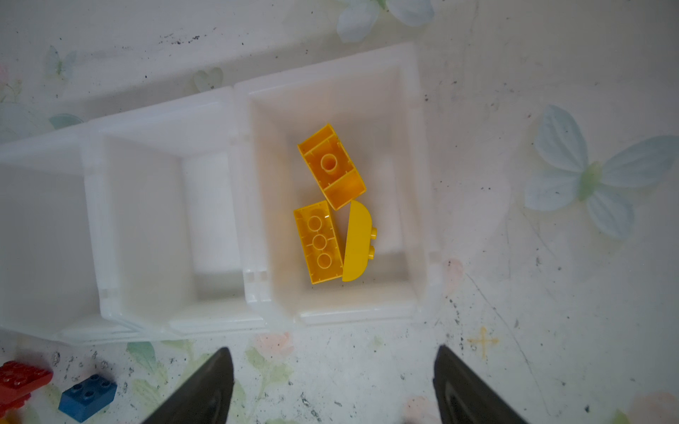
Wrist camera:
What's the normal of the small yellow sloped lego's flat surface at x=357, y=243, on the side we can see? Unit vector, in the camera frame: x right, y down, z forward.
[-0.09, 0.00, -1.00]
